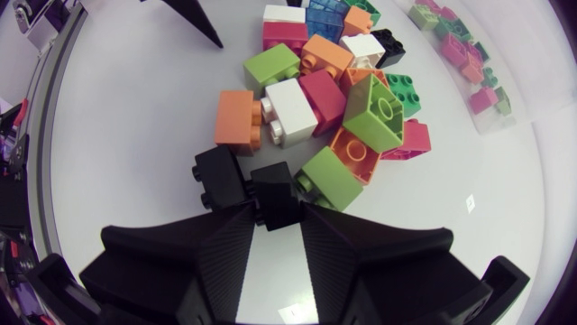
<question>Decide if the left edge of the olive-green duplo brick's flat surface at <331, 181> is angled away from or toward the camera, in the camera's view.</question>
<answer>Toward</answer>
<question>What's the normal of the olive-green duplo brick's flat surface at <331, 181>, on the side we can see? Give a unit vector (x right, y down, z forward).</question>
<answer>x=0.10, y=-0.19, z=-0.98</answer>
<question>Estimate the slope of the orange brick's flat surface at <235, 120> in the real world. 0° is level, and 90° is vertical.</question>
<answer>1°</answer>
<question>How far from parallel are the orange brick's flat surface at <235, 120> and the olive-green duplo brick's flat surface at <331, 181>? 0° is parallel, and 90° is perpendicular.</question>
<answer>0°</answer>
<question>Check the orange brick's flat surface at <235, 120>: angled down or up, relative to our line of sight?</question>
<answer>Up</answer>
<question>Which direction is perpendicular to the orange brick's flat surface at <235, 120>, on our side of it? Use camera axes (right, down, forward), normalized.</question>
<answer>x=0.10, y=-0.18, z=-0.98</answer>
